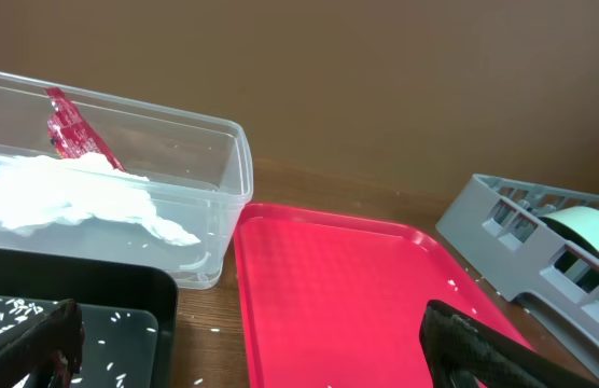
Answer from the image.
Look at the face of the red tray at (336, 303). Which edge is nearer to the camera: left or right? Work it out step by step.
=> Normal (right, down, forward): x=0.31, y=-0.83, z=-0.46
Result: The left edge
